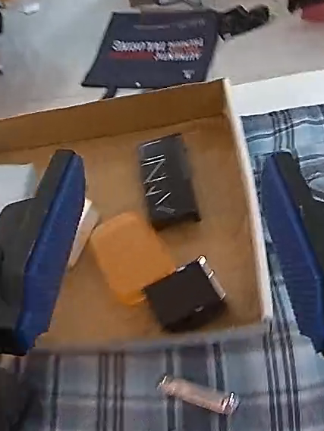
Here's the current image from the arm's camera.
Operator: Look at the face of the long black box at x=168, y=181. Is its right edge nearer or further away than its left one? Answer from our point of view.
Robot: Nearer.
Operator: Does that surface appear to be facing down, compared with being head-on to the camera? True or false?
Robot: False.
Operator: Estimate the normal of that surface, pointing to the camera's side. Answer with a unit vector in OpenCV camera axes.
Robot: x=-0.26, y=-0.41, z=-0.87
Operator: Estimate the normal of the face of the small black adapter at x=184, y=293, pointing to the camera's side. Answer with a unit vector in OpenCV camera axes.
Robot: x=-0.25, y=-0.43, z=-0.86
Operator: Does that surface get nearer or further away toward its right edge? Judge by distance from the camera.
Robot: Nearer.
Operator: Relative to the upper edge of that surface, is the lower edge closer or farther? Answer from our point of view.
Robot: Closer.
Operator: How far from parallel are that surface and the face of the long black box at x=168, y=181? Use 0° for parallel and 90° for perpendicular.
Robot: 1°.
